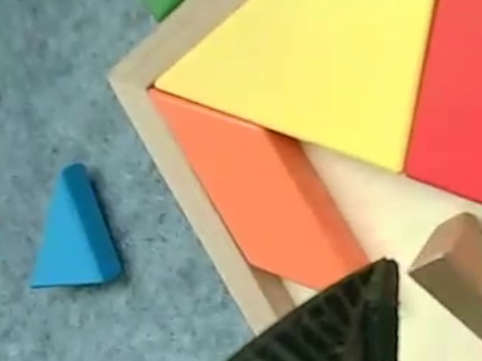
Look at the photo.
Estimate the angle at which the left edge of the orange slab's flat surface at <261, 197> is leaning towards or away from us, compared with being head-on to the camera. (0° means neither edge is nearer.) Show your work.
Normal (right, down, forward): (-0.65, 0.26, -0.72)
Result: Away by 41°
